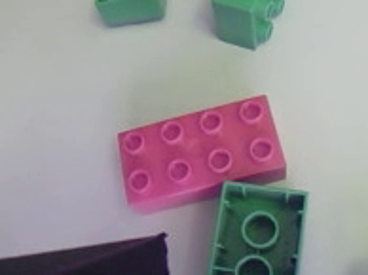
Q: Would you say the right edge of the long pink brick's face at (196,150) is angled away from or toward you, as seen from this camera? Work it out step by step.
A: Normal (right, down, forward): [-0.21, -0.38, -0.90]
Result: toward
